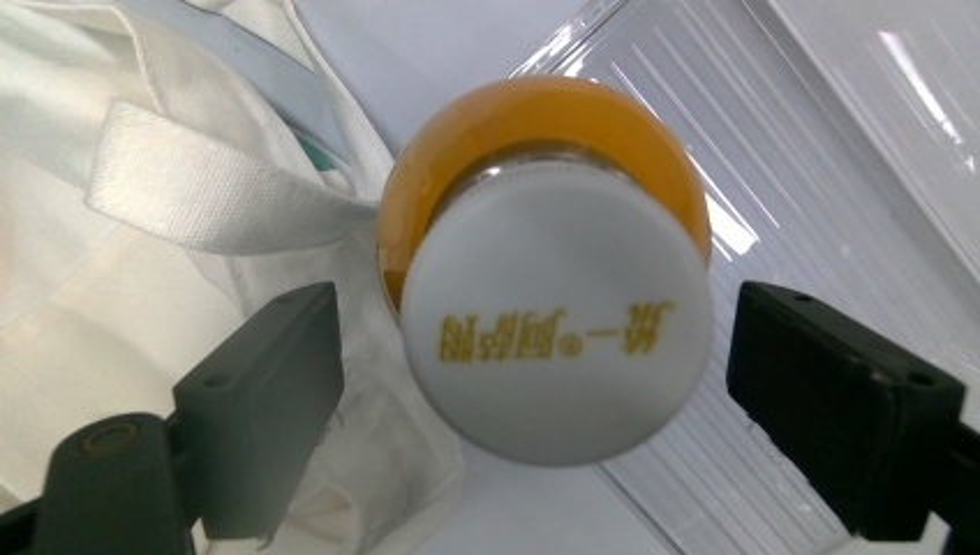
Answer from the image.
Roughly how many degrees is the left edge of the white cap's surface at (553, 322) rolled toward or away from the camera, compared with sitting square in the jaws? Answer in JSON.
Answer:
{"direction": "away", "degrees": 5}
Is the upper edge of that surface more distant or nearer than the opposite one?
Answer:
nearer
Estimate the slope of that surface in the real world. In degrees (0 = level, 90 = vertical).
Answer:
1 degree
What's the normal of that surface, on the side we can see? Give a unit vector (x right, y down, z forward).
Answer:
[-0.08, 0.22, -0.97]
